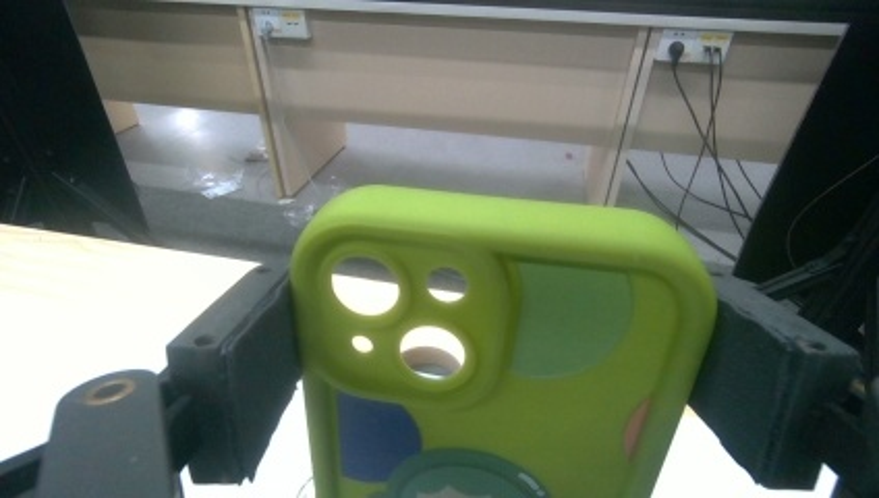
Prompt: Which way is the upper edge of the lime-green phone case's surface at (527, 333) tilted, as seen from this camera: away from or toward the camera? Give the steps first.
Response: Normal (right, down, forward): [-0.14, 0.39, -0.91]
Result: toward the camera

